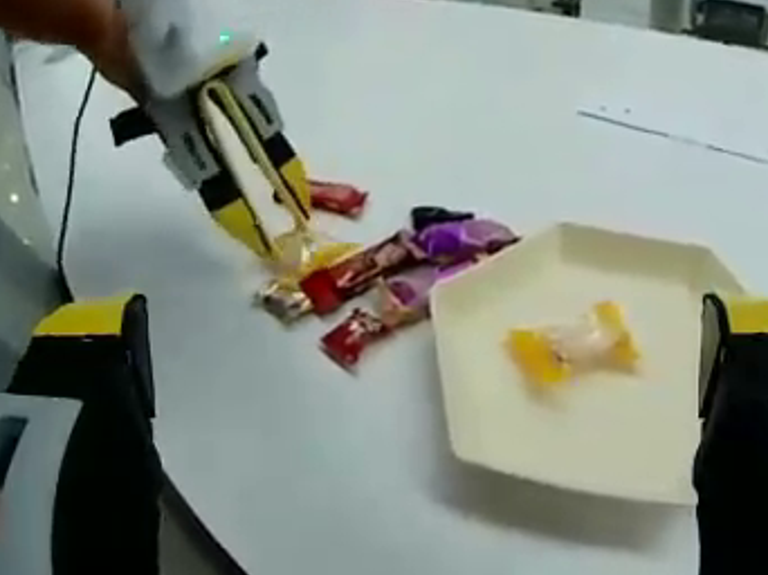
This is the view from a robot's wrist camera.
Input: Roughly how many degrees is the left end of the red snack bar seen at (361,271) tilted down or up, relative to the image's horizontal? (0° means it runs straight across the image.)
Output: 29° down.
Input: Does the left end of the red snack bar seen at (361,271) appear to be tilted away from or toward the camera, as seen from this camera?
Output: Toward.
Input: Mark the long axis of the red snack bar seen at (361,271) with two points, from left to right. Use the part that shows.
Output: (307,300) and (414,240)
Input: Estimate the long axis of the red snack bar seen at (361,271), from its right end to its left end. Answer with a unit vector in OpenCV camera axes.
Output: [-0.78, 0.48, -0.39]
